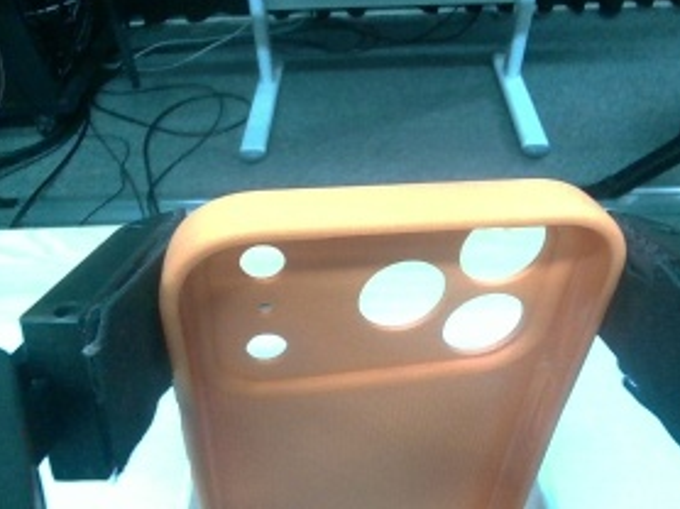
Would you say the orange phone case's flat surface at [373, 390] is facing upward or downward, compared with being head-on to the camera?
Down
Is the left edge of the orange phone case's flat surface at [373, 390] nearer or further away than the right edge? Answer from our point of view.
Nearer
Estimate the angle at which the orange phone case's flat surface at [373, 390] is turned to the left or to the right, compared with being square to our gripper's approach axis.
8 deg right
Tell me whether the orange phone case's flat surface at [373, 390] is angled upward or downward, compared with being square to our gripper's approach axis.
Down
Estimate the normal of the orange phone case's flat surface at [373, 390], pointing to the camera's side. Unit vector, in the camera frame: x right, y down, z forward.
x=0.14, y=0.57, z=-0.81
